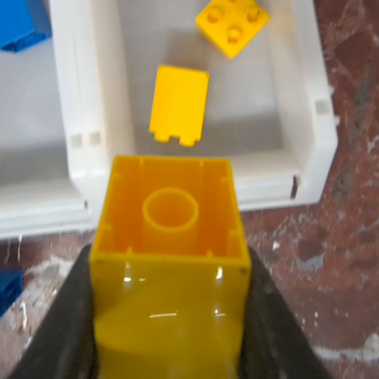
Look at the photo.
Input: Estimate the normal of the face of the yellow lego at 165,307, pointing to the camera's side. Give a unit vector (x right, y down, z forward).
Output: [0.02, 0.50, -0.87]
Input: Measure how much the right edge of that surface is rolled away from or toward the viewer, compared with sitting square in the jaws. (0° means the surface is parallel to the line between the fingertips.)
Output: Toward the viewer by 3 degrees
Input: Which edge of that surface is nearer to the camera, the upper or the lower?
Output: The upper edge
